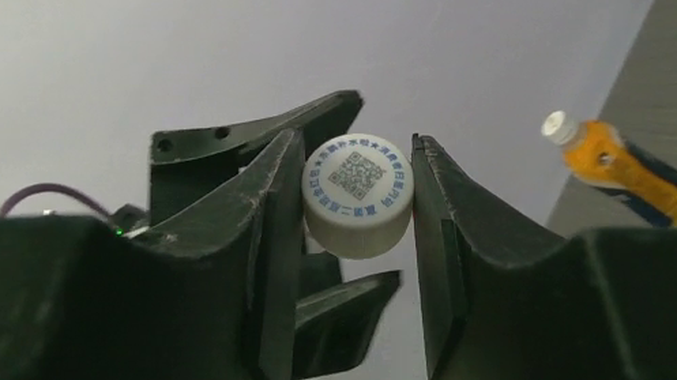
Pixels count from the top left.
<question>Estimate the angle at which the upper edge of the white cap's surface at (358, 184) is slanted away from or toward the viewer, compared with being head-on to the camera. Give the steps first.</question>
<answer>Normal (right, down, forward): [-0.01, -0.57, -0.82]
Result: Away from the viewer by 35 deg</answer>
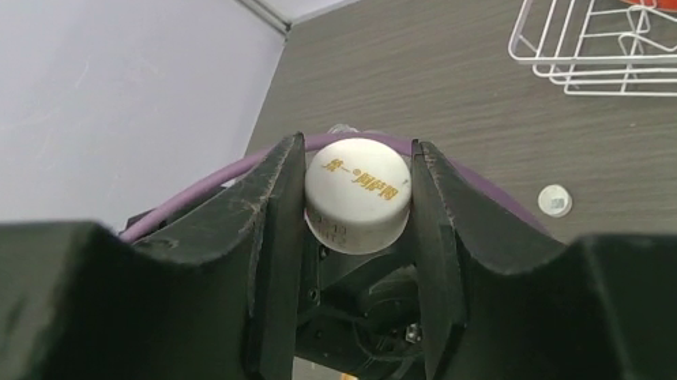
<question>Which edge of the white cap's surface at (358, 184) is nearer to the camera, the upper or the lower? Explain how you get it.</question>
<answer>Normal (right, down, forward): [-0.01, -0.48, -0.88]
Result: The lower edge</answer>
